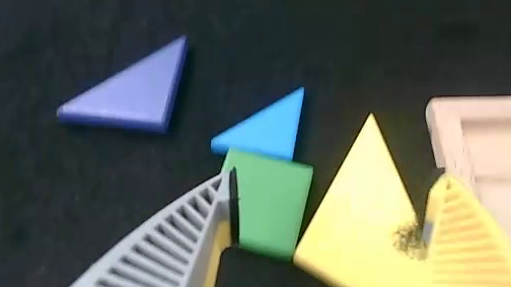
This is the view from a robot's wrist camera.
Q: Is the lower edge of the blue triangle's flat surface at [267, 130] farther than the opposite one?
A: no
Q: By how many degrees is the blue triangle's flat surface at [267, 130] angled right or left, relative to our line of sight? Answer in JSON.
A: {"direction": "right", "degrees": 2}
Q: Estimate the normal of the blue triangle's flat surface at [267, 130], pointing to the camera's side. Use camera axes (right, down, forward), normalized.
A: (0.01, -0.43, -0.90)
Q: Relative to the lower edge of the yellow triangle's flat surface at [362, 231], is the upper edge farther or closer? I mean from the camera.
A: farther
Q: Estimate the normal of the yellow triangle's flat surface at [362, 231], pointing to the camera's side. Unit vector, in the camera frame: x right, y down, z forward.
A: (0.02, -0.42, -0.91)
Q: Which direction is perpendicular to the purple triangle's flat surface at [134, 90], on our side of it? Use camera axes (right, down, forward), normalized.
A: (0.00, -0.43, -0.90)
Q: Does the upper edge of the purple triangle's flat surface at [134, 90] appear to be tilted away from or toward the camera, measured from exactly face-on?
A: away
